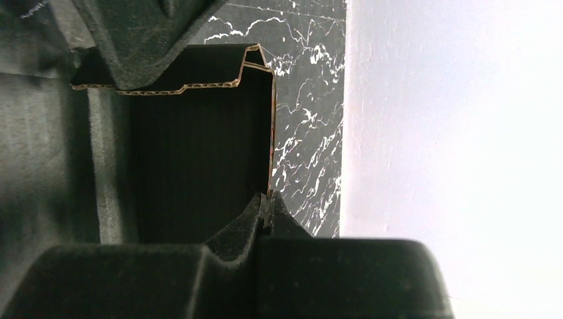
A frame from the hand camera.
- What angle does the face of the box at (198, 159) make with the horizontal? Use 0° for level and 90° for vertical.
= 77 degrees
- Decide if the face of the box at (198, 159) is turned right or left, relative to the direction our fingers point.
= Left
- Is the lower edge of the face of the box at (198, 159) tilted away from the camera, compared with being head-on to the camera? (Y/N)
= Y
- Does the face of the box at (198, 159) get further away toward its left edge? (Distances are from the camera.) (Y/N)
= Y
